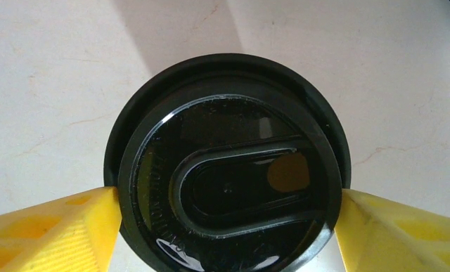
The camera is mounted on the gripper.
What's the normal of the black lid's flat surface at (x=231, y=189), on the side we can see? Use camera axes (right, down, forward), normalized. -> x=-0.01, y=0.24, z=-0.97
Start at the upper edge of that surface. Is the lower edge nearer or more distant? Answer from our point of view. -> More distant.
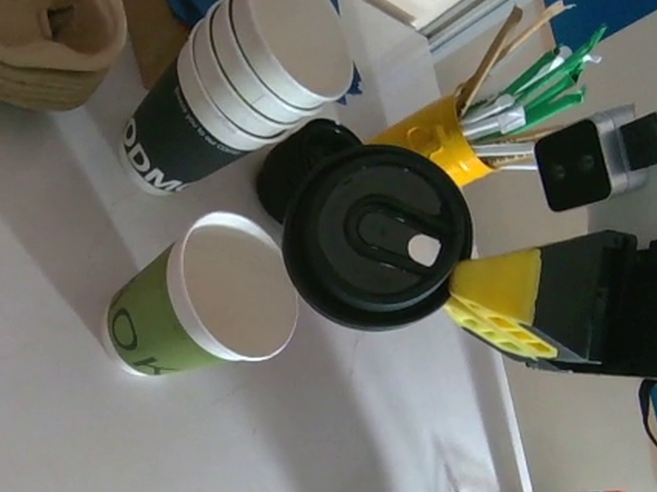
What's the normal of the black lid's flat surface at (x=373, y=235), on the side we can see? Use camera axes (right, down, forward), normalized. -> x=0.18, y=-0.27, z=-0.95
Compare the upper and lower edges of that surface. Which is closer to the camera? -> Lower.
